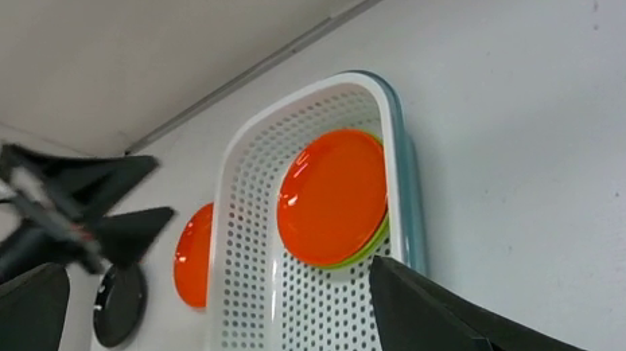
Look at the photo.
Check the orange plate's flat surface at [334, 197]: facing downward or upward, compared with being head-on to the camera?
Upward.
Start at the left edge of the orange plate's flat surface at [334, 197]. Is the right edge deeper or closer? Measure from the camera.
Closer.
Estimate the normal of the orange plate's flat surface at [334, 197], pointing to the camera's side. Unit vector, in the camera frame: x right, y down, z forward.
x=-0.62, y=-0.32, z=-0.72
